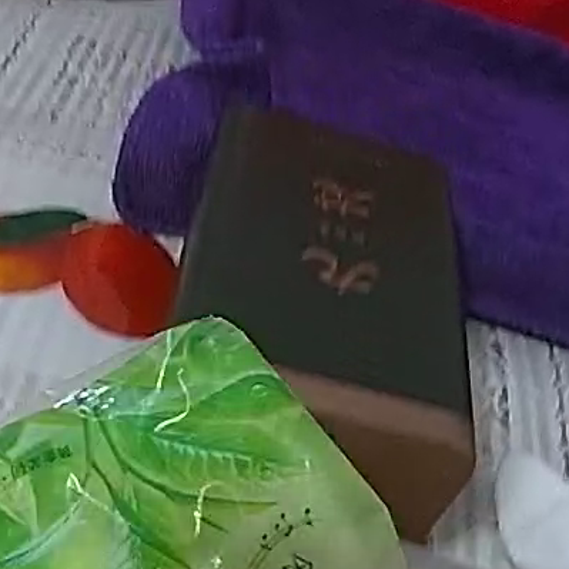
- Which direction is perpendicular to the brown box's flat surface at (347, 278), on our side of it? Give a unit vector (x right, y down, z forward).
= [0.26, -0.70, -0.67]
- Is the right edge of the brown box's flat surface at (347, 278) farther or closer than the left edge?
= farther
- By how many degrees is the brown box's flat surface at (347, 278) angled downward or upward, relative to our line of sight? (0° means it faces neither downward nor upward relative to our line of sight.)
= up by 48 degrees
